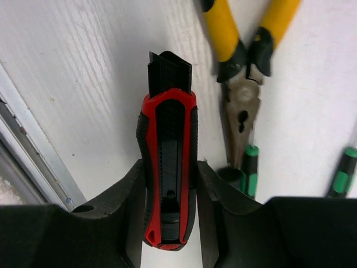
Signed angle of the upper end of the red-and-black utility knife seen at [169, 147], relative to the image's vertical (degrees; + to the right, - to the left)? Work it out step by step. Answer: Ends: upper [168, 51]; lower [171, 250]
Result: -1
